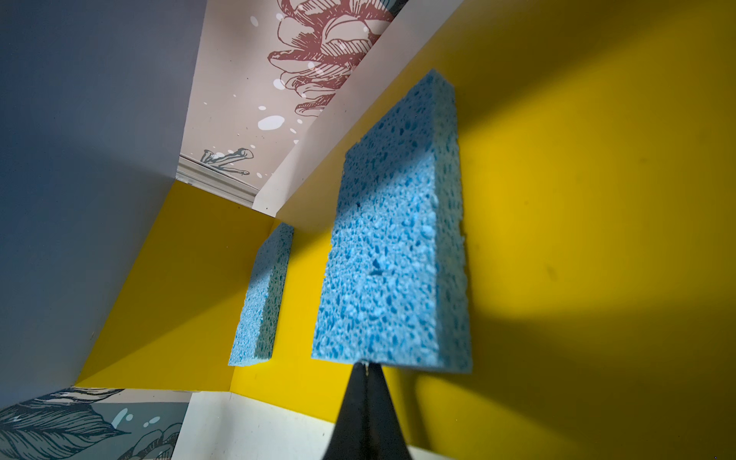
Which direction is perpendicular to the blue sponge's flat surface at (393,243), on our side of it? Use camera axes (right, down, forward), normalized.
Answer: x=-0.77, y=-0.35, z=-0.53
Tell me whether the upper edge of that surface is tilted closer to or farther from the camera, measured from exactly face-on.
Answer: farther from the camera
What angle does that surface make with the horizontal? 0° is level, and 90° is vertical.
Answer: 3°
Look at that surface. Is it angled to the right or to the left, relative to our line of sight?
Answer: to the left
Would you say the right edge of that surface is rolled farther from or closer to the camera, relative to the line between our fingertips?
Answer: closer to the camera
